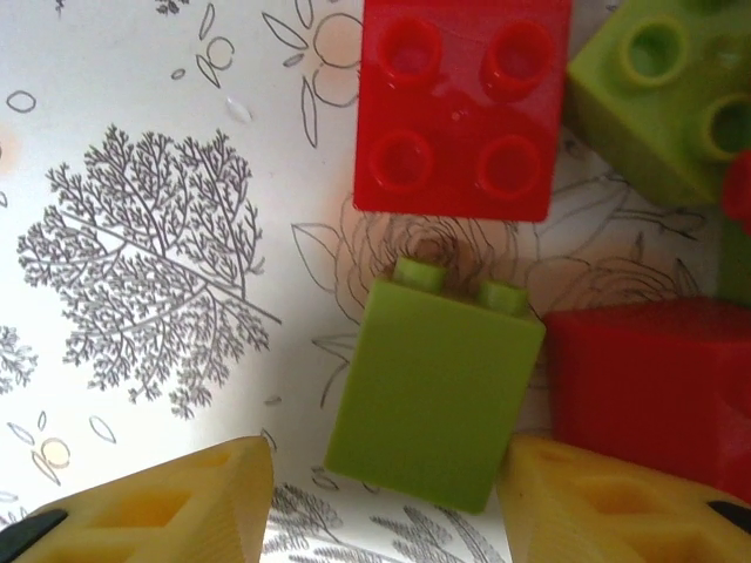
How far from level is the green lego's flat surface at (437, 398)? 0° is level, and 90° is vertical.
1 deg

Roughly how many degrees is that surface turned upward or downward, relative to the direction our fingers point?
15 deg up

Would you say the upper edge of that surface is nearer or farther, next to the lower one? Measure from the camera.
nearer

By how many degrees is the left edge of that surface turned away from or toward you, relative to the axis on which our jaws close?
5 deg away

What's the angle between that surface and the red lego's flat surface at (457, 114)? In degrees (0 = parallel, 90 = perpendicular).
2 deg

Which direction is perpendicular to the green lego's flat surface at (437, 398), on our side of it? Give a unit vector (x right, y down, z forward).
(-0.08, 0.17, -0.98)

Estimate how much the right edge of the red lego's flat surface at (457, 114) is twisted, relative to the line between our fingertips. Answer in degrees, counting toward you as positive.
5

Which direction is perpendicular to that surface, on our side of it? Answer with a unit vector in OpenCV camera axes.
(-0.09, 0.20, -0.97)

